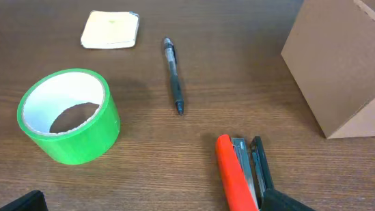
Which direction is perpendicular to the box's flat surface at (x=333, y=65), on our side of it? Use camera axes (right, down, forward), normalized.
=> (-0.99, 0.07, -0.10)
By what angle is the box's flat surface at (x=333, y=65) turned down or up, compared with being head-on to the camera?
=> down by 1 degree
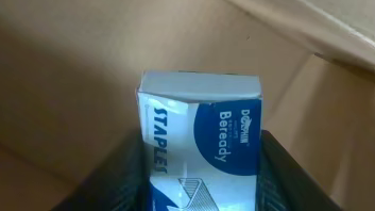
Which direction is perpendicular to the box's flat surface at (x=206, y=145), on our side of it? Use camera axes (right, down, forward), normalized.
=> (-0.04, 0.46, -0.89)
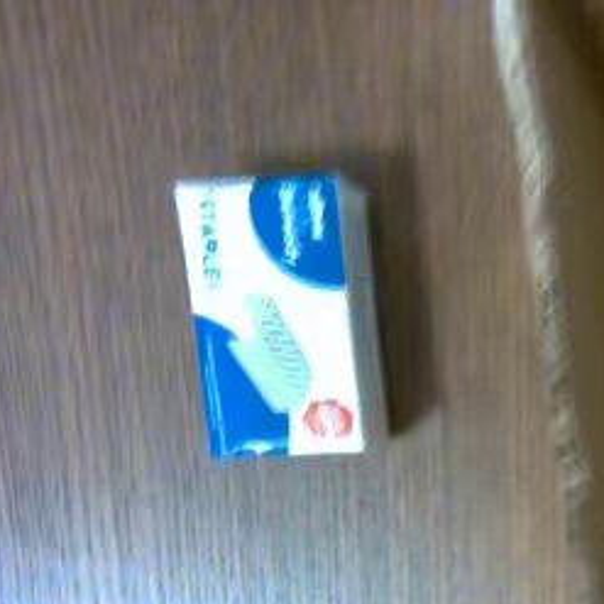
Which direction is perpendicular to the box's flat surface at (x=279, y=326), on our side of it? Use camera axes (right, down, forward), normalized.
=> (-0.44, -0.04, -0.90)
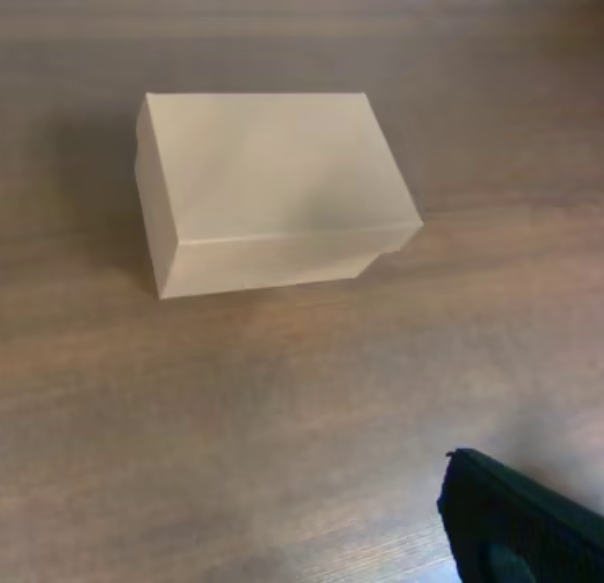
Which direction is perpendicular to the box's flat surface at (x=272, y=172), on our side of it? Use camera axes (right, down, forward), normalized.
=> (0.37, -0.42, -0.83)
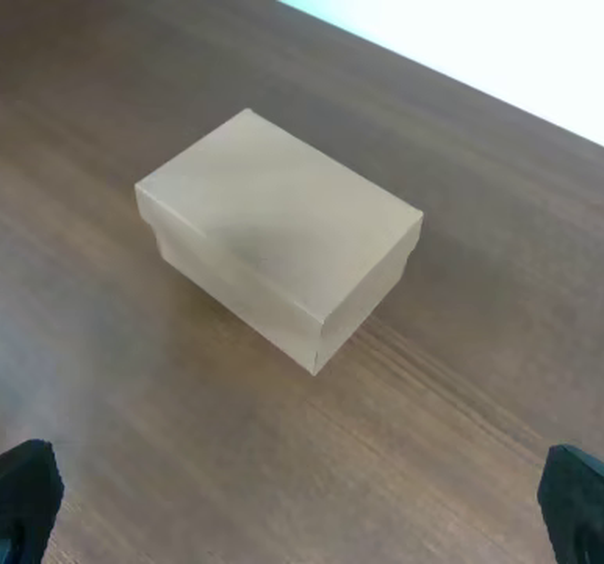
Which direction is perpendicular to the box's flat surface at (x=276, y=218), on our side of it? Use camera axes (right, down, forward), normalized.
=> (0.05, -0.55, -0.83)
